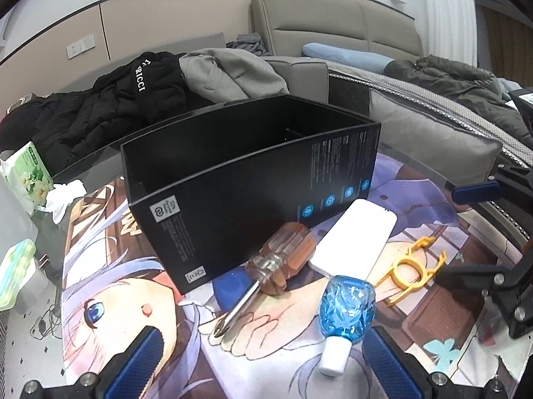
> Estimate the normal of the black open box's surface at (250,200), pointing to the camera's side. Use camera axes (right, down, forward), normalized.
x=0.54, y=0.46, z=-0.71
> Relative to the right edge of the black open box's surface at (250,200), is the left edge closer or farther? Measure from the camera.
Closer
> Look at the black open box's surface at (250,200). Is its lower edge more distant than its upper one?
Yes
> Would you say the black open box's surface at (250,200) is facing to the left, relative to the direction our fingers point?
No
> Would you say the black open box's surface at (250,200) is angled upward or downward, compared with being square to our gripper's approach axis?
Downward
